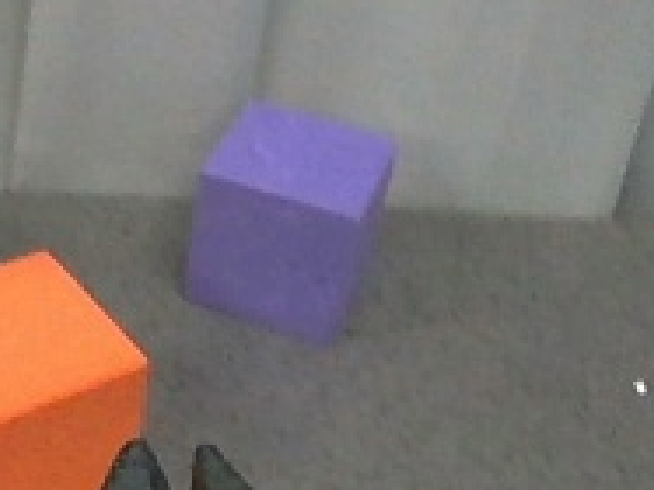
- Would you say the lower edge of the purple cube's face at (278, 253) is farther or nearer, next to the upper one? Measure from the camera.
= Farther.
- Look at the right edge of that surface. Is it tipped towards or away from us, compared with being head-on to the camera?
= Towards us.
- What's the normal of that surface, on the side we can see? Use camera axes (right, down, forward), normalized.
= [-0.28, 0.53, -0.80]
